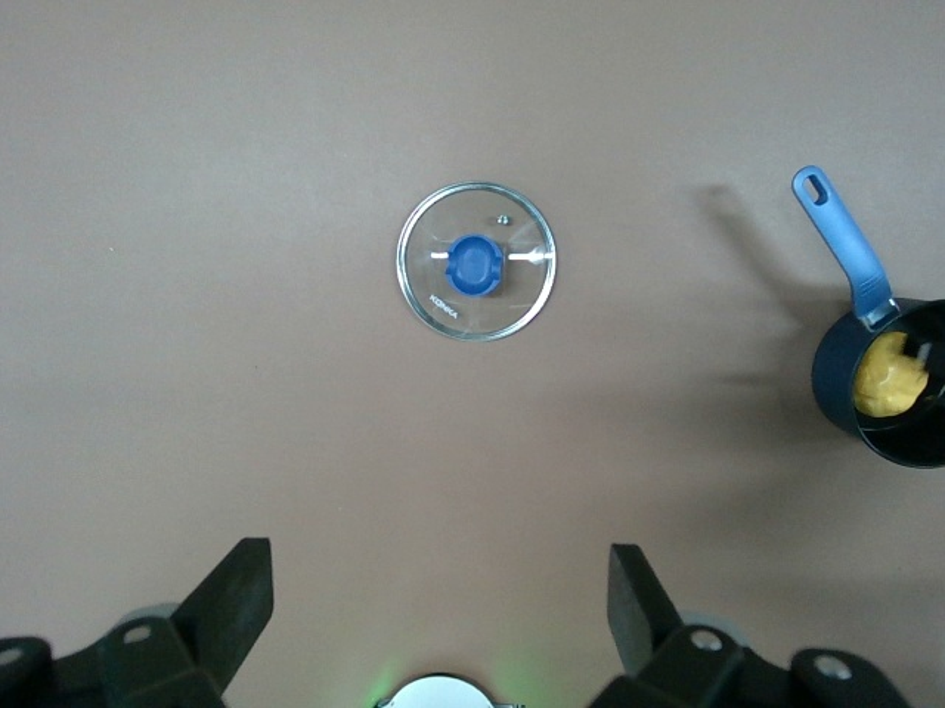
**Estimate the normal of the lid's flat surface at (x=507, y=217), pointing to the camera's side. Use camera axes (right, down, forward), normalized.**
(-0.04, 0.17, -0.98)

